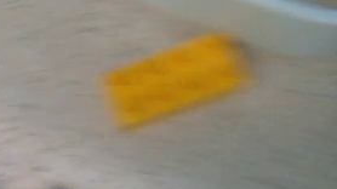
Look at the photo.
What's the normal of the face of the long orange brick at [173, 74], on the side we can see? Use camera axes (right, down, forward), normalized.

(0.11, -0.33, -0.94)

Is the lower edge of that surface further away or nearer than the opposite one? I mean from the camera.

nearer

